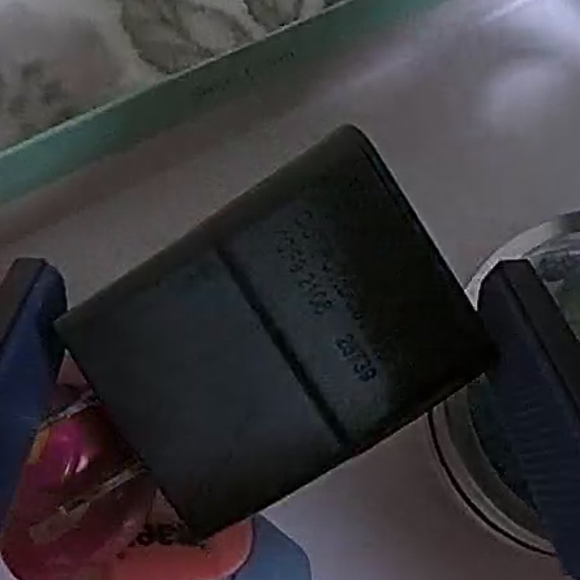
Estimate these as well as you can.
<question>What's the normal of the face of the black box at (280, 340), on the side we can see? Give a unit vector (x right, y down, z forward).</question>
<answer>(0.11, 0.03, -0.99)</answer>
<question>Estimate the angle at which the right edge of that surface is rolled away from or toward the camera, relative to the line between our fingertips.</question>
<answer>away from the camera by 4°</answer>
